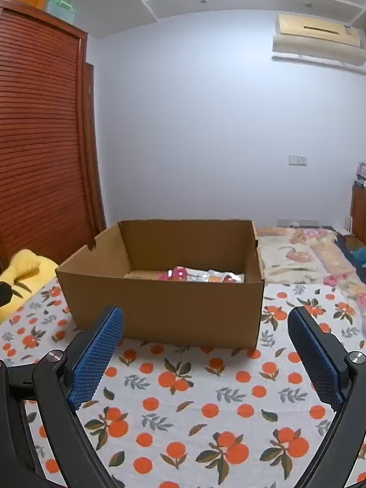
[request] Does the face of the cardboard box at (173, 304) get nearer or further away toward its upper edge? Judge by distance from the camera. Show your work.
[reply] Normal (right, down, forward): [-0.20, 0.44, -0.87]
Result: nearer
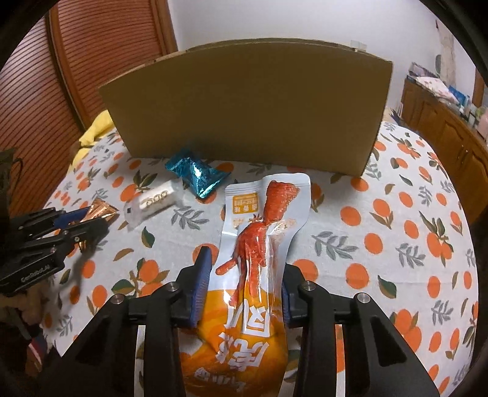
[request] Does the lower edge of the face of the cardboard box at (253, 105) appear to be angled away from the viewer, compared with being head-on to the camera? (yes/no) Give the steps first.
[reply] Normal (right, down, forward): [-0.25, 0.78, -0.57]
Result: yes
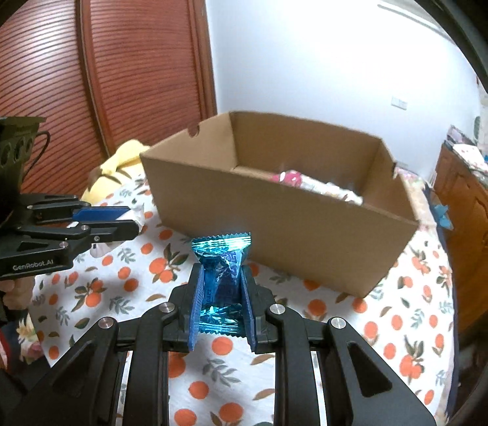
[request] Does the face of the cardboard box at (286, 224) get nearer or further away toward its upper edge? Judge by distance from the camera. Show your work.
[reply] Normal (right, down, forward): [-0.43, 0.62, -0.65]
Result: nearer
